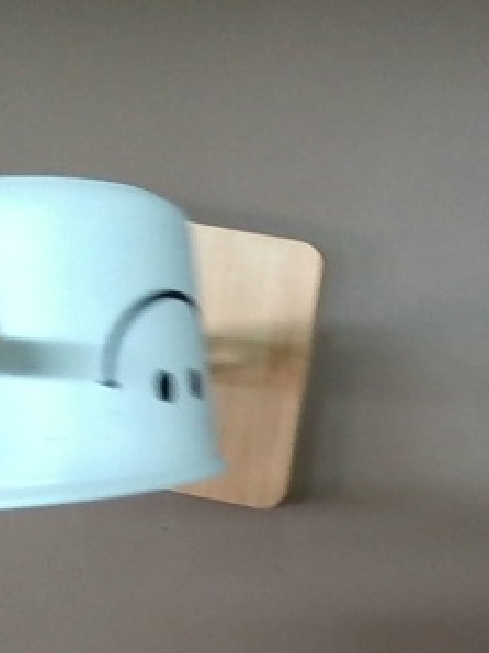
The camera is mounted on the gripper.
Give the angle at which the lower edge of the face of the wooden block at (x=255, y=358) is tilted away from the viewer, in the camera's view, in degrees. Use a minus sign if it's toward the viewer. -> -1
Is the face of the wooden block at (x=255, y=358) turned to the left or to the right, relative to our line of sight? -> left
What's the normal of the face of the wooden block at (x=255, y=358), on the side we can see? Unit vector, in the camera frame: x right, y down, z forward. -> [-0.31, -0.04, -0.95]
